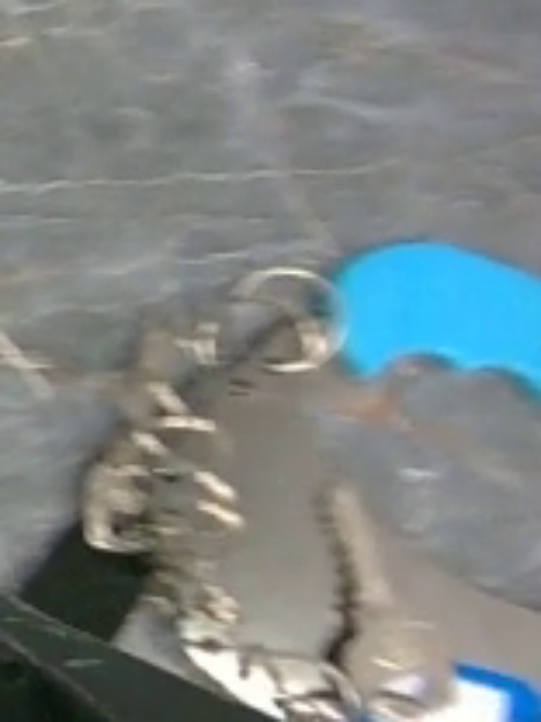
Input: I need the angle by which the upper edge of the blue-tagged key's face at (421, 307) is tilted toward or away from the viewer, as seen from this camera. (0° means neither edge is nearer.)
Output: 7 deg away
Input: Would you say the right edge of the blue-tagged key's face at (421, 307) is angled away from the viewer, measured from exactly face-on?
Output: yes
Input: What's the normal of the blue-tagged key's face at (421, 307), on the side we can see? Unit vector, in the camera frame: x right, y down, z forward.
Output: x=0.60, y=-0.07, z=-0.80
